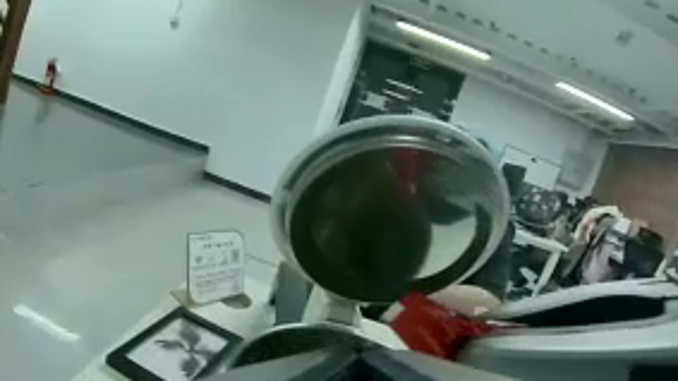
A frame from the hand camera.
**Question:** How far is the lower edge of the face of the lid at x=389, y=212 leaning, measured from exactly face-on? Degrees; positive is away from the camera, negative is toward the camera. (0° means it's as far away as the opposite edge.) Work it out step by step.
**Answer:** Normal (right, down, forward): x=-0.06, y=0.53, z=-0.85
Result: 35

